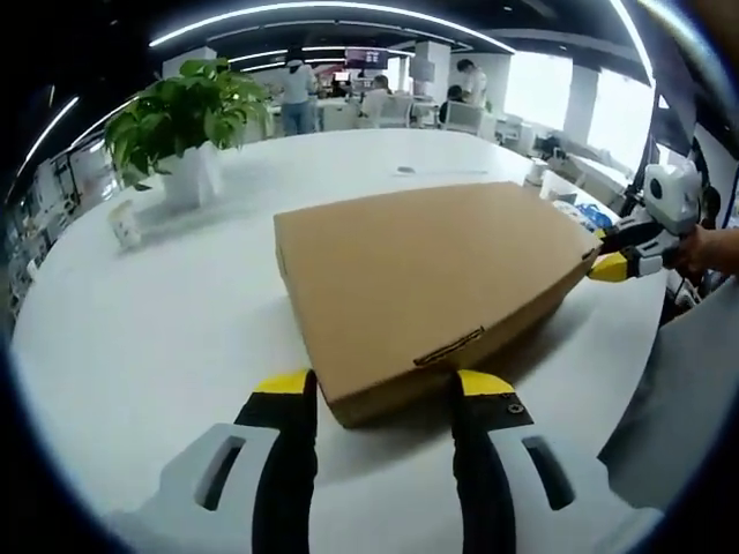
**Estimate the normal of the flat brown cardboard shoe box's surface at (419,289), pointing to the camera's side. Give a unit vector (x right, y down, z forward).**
[0.01, -0.71, -0.71]

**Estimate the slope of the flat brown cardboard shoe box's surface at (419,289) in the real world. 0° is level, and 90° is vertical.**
1°

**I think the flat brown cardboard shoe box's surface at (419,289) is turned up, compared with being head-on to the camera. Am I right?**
yep

